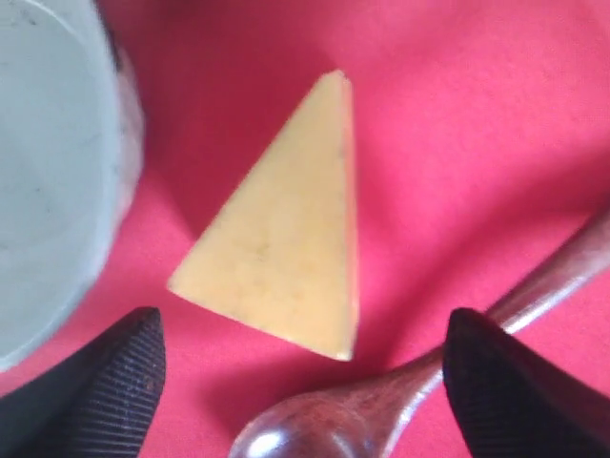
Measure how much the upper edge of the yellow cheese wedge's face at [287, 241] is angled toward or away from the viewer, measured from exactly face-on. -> 13 degrees toward the viewer
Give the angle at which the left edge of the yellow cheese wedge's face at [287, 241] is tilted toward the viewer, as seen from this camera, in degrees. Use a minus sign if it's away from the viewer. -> -12
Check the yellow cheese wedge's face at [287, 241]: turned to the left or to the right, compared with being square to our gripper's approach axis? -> to the left
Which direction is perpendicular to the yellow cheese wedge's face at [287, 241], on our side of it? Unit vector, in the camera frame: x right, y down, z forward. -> x=-0.17, y=0.20, z=-0.96
